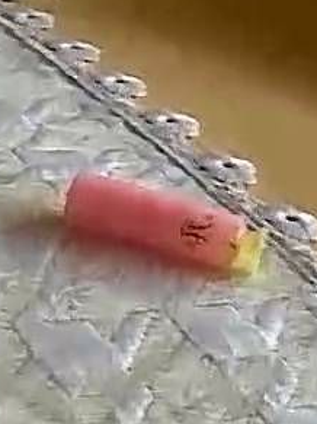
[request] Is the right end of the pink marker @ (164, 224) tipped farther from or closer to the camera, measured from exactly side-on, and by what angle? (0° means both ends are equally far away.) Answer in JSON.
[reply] {"direction": "closer", "degrees": 5}
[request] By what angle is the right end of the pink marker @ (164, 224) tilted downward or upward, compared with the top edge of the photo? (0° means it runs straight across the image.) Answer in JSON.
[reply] {"direction": "down", "degrees": 16}
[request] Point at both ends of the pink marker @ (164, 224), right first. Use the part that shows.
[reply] (262, 254) and (65, 197)
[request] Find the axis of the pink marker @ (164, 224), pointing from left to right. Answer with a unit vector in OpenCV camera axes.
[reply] [0.96, 0.27, -0.09]
